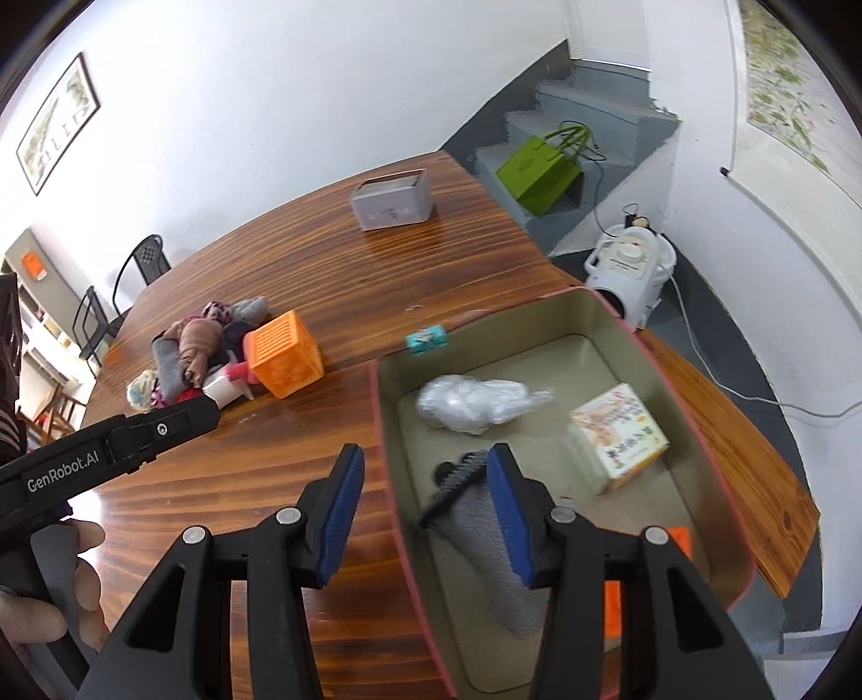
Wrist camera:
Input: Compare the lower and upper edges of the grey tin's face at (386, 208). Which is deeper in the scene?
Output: Lower
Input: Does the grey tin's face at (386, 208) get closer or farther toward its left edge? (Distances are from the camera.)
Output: Farther
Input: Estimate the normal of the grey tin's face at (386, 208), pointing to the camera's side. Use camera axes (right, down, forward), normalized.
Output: [-0.17, 0.76, -0.63]
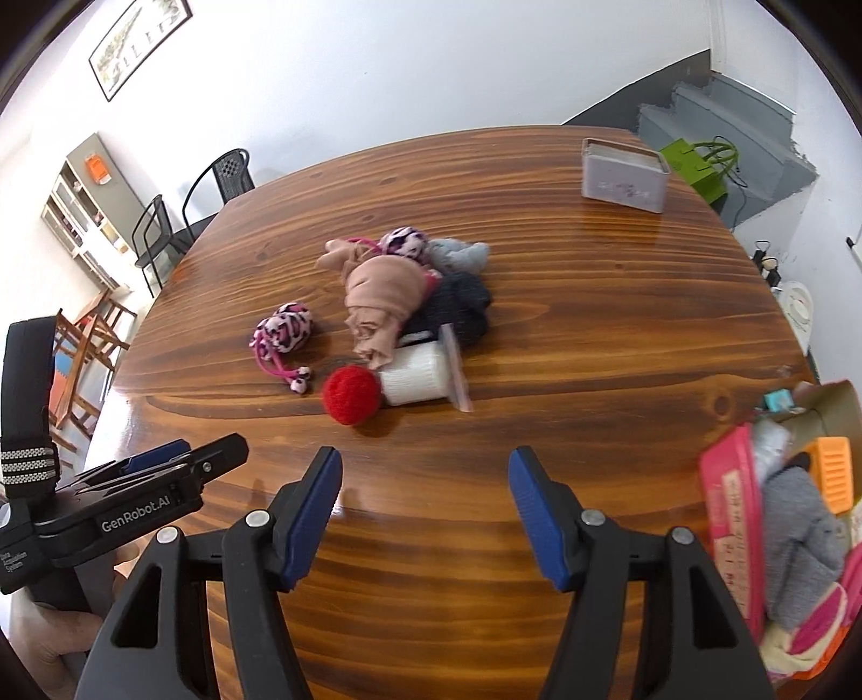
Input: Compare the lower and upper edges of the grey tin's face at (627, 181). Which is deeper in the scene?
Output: Lower
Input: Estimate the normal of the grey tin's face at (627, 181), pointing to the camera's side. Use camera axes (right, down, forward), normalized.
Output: [-0.42, 0.77, -0.49]
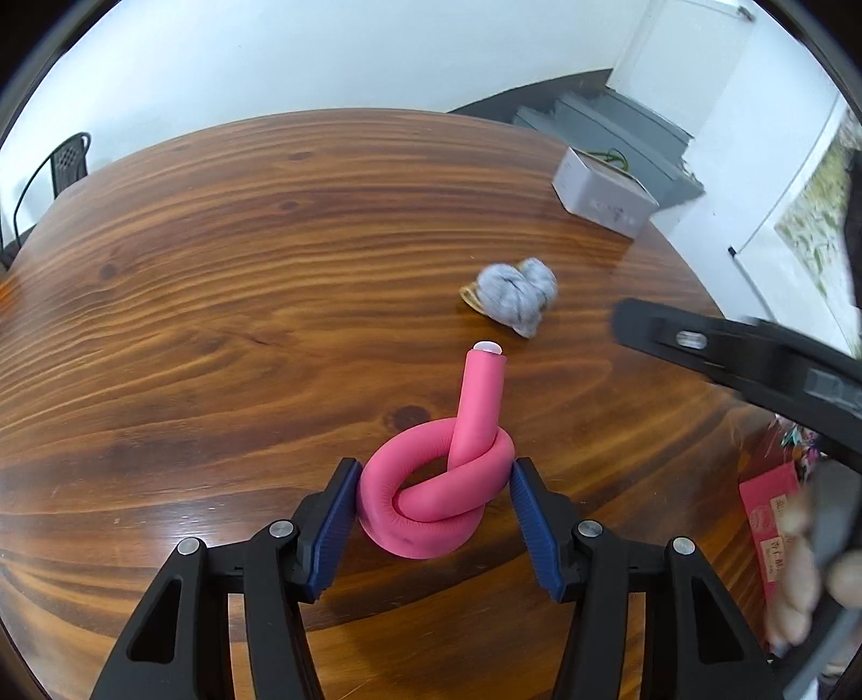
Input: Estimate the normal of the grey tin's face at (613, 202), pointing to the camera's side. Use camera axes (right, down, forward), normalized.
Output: [-0.06, 0.79, -0.61]
